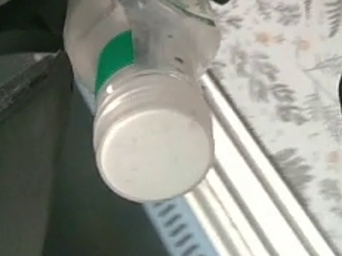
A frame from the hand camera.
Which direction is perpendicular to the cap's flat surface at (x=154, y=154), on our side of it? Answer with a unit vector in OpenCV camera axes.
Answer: (0.08, 0.52, -0.85)
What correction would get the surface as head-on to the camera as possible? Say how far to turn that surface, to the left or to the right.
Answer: turn it 4 deg left
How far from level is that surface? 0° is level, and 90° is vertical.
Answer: 49 deg
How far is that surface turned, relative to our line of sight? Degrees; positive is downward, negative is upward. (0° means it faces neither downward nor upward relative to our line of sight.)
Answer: 34
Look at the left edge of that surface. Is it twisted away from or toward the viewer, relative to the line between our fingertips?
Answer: toward
